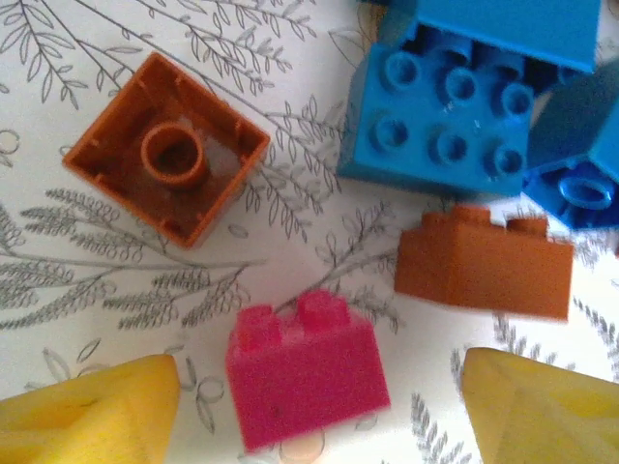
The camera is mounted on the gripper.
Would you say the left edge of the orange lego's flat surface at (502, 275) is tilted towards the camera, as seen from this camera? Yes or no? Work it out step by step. Normal (right, down, forward): x=0.16, y=-0.08, z=-0.98
Result: Yes.
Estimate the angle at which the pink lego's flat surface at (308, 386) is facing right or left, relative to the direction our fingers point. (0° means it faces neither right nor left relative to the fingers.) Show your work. Normal (right, down, forward): x=0.13, y=-0.07, z=-0.99
Fingers: x=0.01, y=-0.43, z=0.90
Result: Right by 10 deg.
